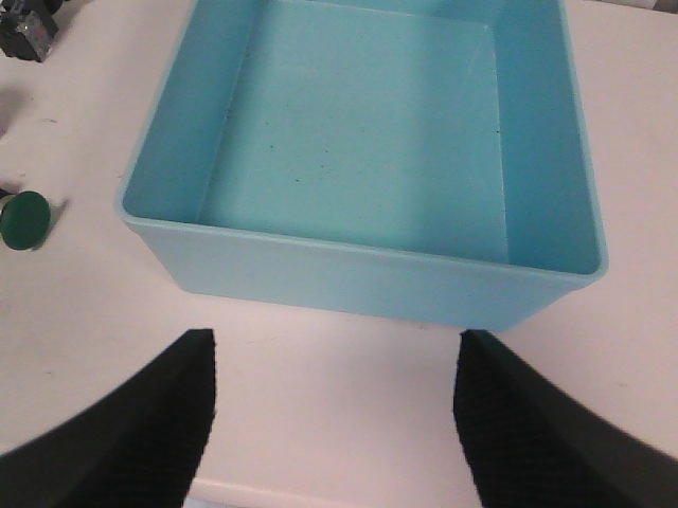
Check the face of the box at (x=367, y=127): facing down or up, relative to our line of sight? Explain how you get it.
Normal (right, down, forward): x=0.06, y=-0.47, z=-0.88
Result: up
